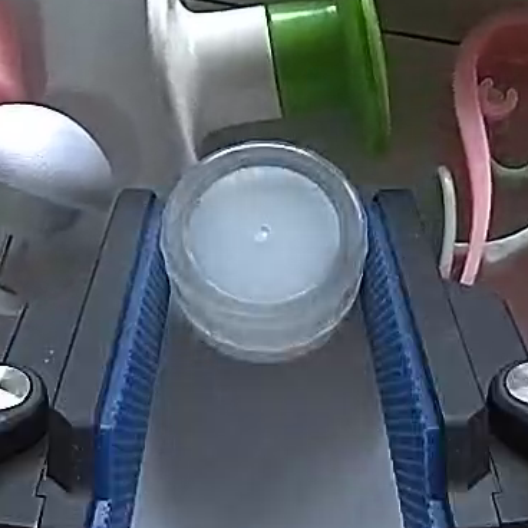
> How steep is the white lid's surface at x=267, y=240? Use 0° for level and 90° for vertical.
8 deg
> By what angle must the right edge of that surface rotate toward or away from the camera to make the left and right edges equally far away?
turn it away from the camera by 6 deg
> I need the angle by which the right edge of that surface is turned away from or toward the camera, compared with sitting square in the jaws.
toward the camera by 7 deg
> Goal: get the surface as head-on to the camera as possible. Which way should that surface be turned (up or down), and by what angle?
turn it down by 15 deg
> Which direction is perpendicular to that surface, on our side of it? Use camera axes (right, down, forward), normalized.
(-0.11, -0.23, -0.97)
